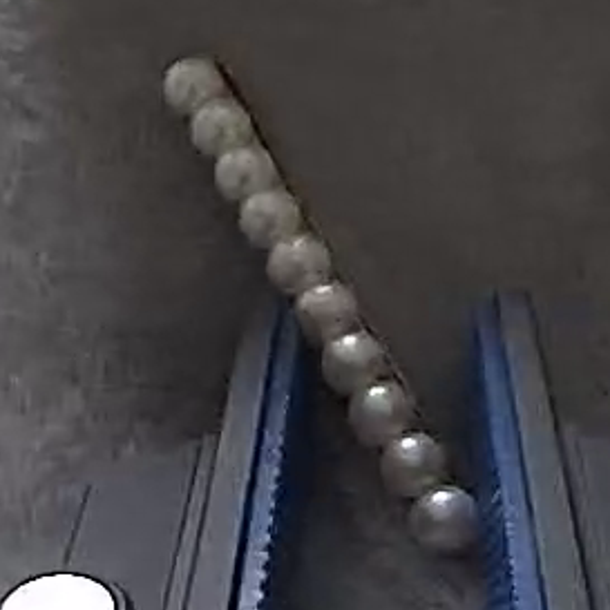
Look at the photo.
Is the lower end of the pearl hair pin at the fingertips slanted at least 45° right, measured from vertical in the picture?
no
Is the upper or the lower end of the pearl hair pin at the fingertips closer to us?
the lower end
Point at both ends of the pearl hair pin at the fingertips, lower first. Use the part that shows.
(466, 550) and (182, 58)
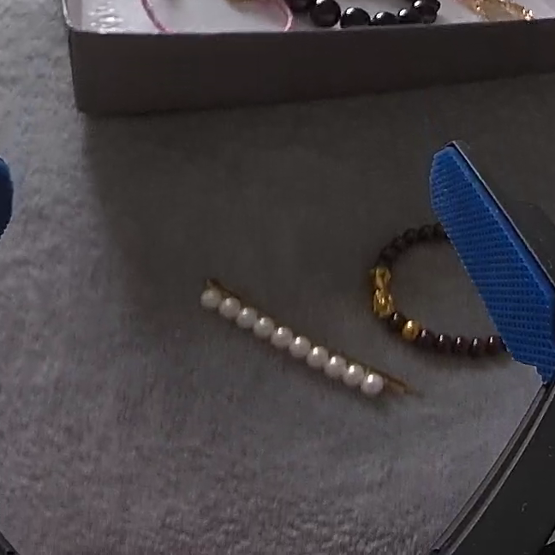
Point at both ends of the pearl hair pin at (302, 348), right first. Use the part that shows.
(408, 399) and (200, 289)
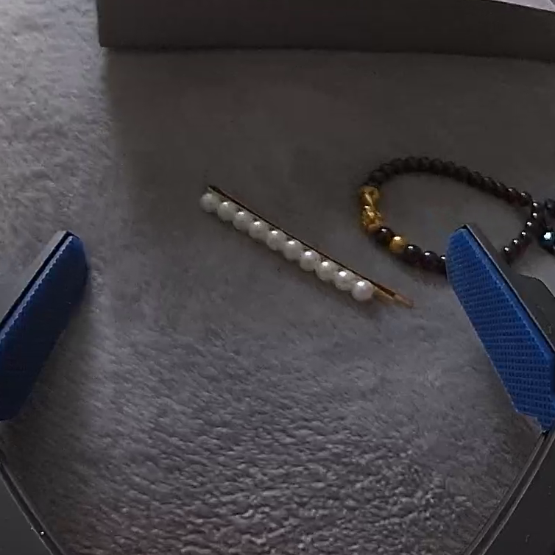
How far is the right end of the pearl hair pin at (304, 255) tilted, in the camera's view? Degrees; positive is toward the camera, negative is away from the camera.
6
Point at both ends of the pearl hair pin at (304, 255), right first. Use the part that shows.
(408, 312) and (203, 193)
